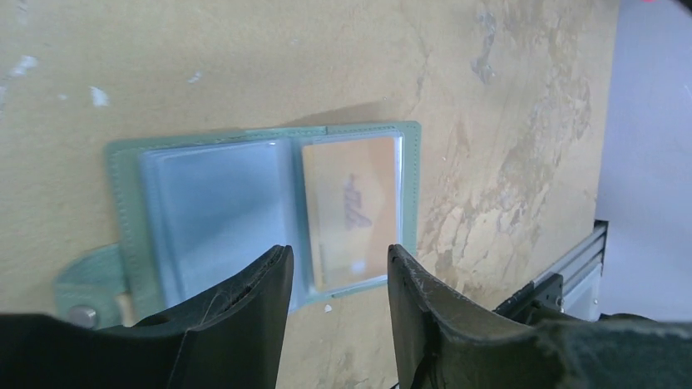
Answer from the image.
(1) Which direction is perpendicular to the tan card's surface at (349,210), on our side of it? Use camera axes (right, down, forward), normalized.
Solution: x=0.39, y=0.23, z=-0.89
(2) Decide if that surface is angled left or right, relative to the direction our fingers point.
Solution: Right
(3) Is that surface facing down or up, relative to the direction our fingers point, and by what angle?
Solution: Up by 33 degrees
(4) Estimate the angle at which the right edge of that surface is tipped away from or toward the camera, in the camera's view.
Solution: Away by 24 degrees
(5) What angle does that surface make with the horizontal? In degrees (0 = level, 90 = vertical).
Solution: 16 degrees
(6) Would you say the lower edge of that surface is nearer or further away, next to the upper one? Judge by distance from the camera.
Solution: Further away
